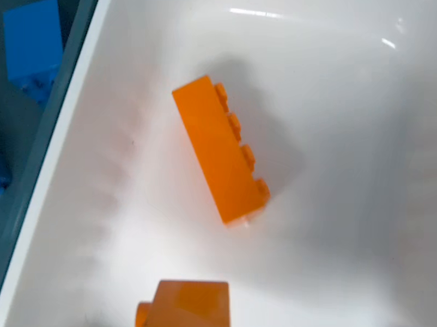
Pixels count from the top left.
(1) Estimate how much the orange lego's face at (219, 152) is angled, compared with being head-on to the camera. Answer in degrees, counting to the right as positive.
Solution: 0
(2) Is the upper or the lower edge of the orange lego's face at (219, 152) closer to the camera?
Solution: The lower edge.
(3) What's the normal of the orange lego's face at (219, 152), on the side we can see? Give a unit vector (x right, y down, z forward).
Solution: (-0.01, -0.20, -0.98)
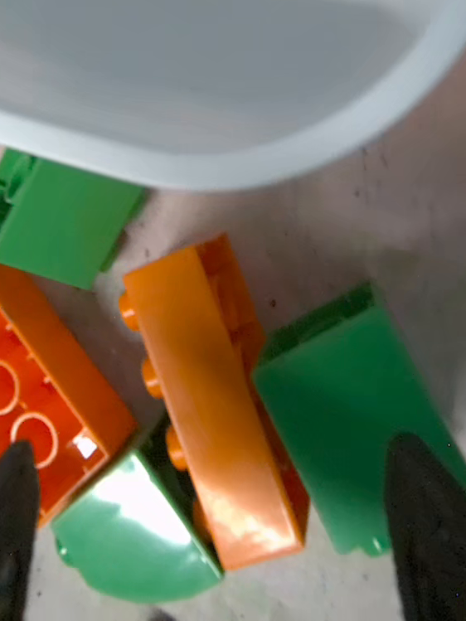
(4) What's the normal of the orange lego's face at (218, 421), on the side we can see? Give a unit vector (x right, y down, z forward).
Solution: (-0.18, 0.23, -0.96)
